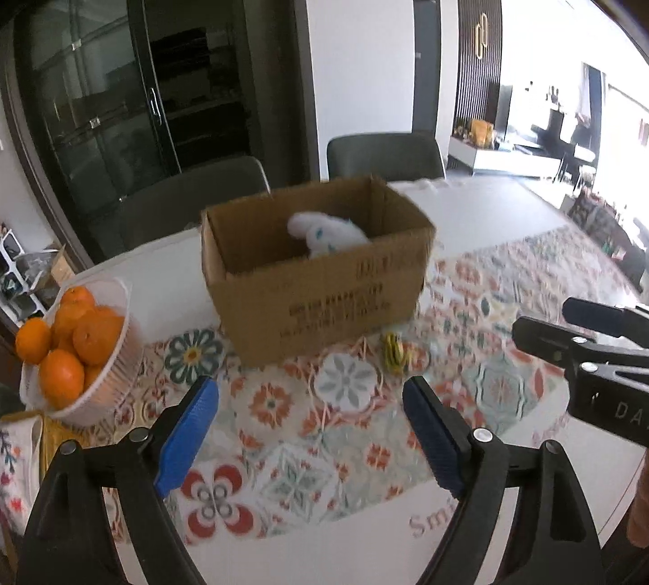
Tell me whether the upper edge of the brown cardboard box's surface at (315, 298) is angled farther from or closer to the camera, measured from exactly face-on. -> Closer.
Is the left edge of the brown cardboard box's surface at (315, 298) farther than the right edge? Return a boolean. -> False
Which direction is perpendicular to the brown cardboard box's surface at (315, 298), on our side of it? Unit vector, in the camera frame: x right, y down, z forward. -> [0.32, 0.69, -0.65]
